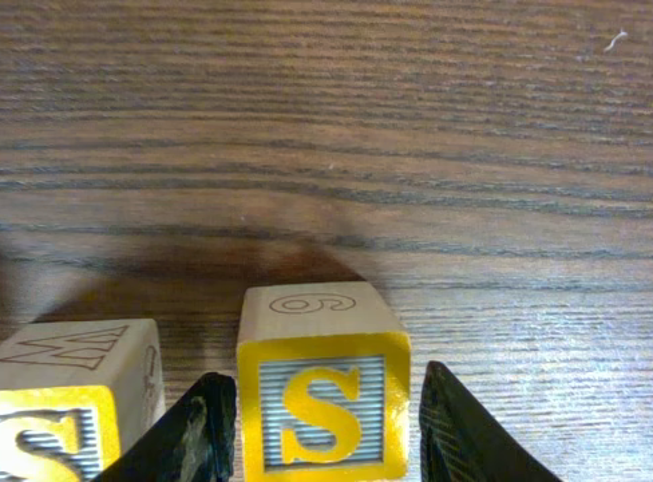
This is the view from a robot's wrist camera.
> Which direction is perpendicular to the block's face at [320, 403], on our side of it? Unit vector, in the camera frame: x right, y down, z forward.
x=0.12, y=0.17, z=-0.98
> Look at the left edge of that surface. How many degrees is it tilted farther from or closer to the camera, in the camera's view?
closer by 7 deg
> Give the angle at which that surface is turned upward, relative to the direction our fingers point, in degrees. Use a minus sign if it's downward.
16
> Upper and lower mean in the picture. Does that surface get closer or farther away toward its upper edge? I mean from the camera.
closer
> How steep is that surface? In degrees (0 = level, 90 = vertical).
1 deg
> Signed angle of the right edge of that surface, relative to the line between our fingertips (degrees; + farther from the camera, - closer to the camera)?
5
